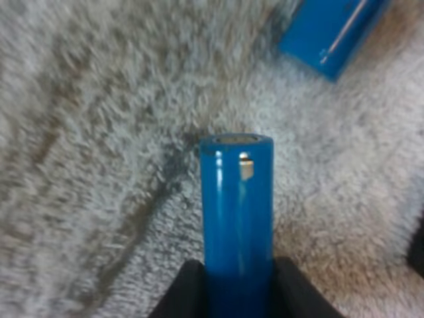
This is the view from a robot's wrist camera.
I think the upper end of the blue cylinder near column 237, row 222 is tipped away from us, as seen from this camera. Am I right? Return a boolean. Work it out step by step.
Ends: upper column 234, row 134; lower column 241, row 317
Axis, lower to upper (right, down, forward): x=-0.05, y=-0.98, z=-0.19
Result: False
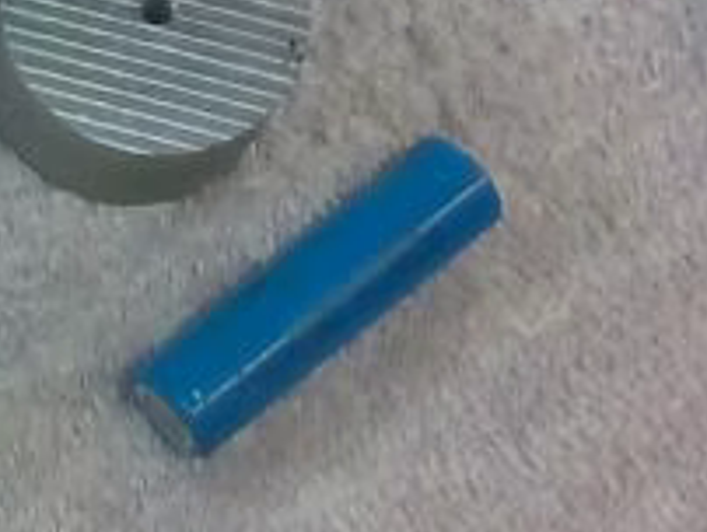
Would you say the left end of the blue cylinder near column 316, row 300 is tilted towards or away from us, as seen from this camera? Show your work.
Ends: left column 155, row 427; right column 484, row 169
Axis, right to left (right, down, forward): x=-0.72, y=0.60, z=-0.35
Result: Towards.
